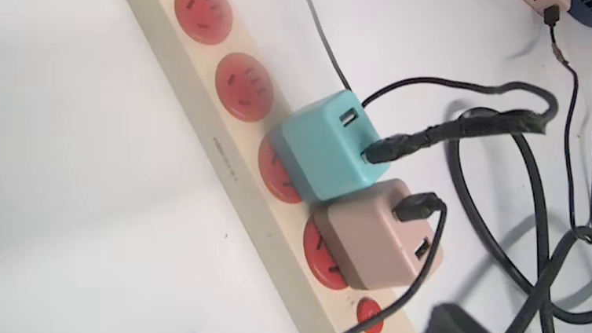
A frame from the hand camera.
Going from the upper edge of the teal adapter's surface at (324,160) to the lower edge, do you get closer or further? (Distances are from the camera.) Further
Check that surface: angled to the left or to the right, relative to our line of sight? Left
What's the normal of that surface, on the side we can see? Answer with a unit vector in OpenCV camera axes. [-0.56, 0.44, -0.70]
